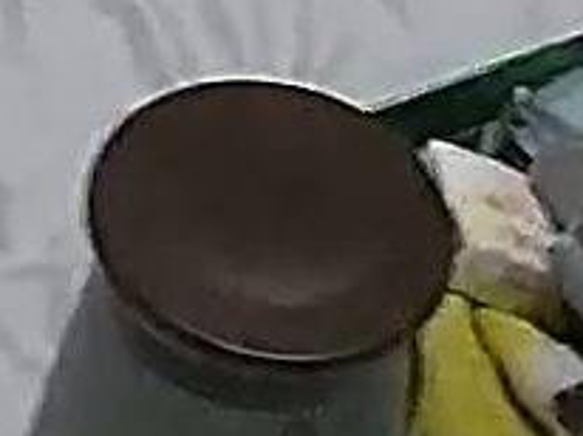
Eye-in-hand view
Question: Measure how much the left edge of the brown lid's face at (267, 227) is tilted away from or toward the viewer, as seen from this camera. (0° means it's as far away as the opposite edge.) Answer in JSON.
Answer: {"direction": "toward", "degrees": 6}

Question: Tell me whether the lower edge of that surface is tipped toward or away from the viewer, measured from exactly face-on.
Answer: Toward.

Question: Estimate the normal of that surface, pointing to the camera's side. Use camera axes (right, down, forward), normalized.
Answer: x=0.10, y=-0.55, z=-0.83

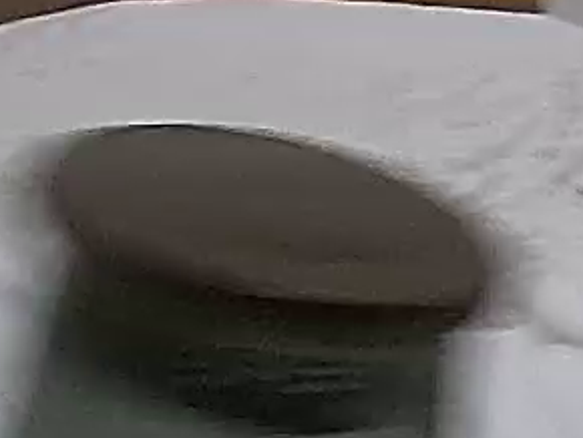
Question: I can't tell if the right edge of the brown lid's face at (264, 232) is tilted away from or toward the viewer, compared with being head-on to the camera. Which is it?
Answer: Away.

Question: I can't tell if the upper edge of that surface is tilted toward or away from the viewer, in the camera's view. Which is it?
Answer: Away.

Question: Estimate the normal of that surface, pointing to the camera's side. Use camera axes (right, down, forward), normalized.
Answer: x=0.12, y=-0.89, z=-0.43

